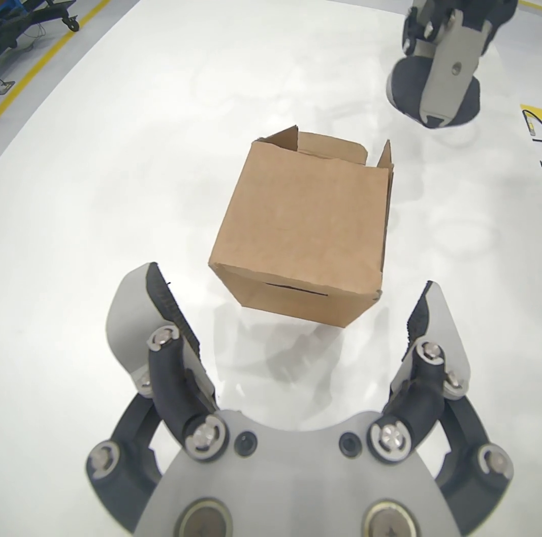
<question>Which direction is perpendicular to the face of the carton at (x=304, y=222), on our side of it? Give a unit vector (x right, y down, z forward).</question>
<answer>(-0.03, -0.41, -0.91)</answer>
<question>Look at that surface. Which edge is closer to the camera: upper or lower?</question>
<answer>lower</answer>
